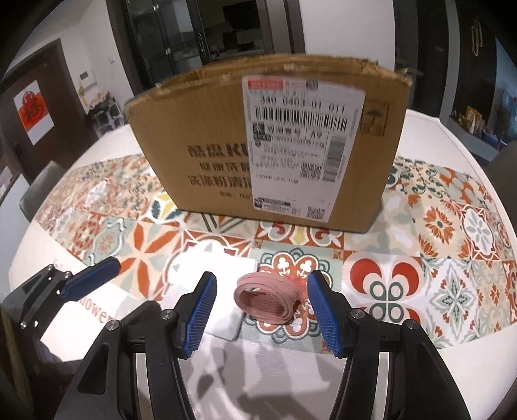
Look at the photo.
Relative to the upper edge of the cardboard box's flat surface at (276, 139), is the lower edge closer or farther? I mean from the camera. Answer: farther
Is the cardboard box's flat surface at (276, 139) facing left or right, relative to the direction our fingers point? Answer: left
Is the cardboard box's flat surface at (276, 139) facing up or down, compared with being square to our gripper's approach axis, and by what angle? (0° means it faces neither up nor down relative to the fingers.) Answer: 40° down
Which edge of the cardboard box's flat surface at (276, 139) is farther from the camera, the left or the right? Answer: the left edge
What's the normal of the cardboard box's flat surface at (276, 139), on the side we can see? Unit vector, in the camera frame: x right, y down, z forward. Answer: (-0.27, 0.75, -0.60)
